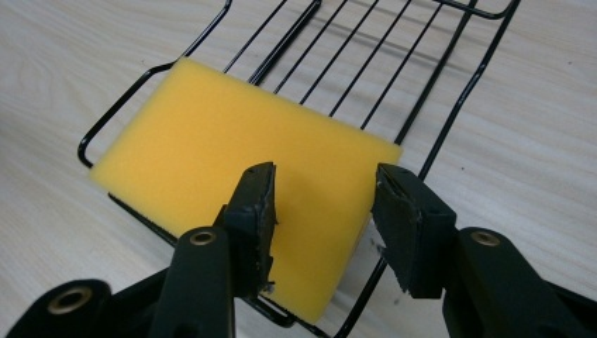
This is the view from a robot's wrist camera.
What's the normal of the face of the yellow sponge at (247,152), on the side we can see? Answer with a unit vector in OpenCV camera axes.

(-0.08, -0.32, -0.94)

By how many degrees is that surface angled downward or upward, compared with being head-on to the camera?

22° up.

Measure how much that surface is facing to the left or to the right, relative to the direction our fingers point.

6° left.

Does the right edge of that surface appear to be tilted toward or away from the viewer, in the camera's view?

Toward.

